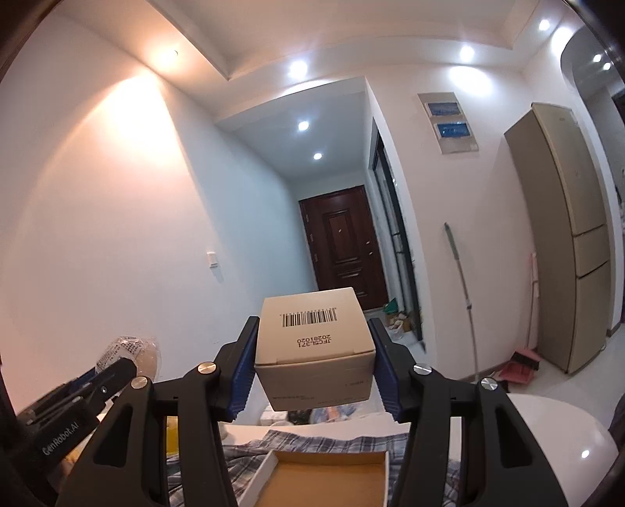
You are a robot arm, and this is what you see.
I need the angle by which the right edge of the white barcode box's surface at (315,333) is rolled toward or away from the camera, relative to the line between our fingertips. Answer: 5 degrees toward
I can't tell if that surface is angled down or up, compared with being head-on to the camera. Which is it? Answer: Up
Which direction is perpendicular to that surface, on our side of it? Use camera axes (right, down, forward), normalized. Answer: [-0.08, -0.87, -0.49]
